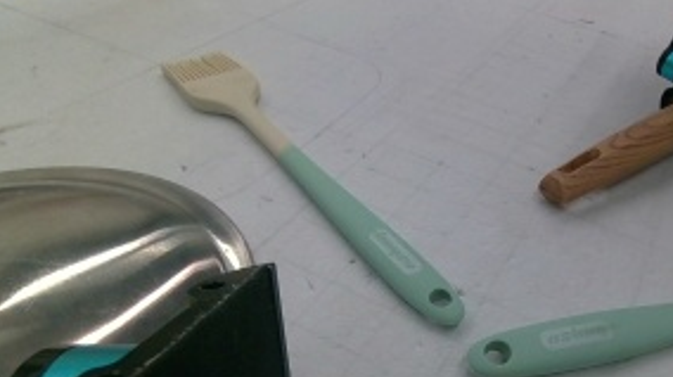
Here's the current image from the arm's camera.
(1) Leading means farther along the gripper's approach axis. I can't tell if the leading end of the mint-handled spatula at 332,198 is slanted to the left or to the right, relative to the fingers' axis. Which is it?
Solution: left
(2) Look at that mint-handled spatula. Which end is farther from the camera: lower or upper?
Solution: upper
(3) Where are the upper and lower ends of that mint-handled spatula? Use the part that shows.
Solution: 184,48 and 456,323
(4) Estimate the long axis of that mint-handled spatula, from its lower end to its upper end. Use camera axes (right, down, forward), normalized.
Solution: x=-0.50, y=-0.51, z=0.70
